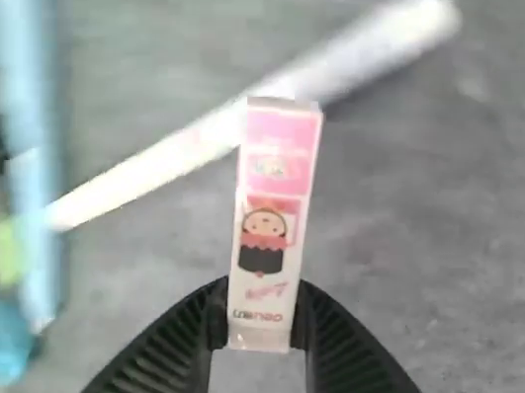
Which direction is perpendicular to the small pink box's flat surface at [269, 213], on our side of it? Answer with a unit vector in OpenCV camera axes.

[-0.06, 0.46, -0.89]

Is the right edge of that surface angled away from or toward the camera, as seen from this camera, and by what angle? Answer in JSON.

{"direction": "toward", "degrees": 3}

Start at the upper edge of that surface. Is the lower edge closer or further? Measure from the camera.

further

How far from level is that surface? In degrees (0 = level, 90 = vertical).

9 deg

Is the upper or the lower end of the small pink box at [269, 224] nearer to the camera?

the upper end

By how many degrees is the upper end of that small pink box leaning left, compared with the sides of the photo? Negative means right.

-6

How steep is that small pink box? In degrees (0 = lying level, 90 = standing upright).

9 deg

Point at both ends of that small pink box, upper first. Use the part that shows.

[283, 98] and [255, 350]

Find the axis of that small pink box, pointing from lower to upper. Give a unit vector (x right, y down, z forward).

[0.09, -0.88, -0.46]

